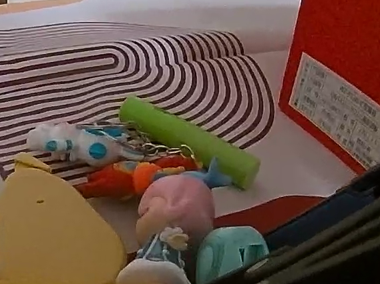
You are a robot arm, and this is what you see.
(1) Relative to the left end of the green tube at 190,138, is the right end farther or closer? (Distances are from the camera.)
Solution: closer
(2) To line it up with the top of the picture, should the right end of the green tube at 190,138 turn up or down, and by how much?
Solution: turn it 25 deg up
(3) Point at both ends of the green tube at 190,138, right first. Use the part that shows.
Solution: 258,172 and 120,107
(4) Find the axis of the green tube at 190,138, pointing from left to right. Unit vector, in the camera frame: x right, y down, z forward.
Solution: [0.85, 0.39, -0.35]
